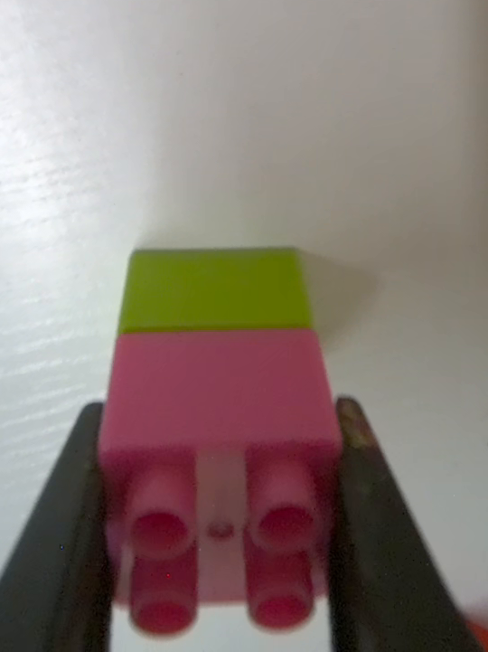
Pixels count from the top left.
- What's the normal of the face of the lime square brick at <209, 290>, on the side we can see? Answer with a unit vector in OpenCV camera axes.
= [0.06, -0.82, -0.56]
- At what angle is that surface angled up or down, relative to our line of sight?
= 58 degrees up
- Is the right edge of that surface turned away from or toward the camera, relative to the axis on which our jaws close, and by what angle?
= 2 degrees away
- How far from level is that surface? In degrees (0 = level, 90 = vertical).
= 83 degrees
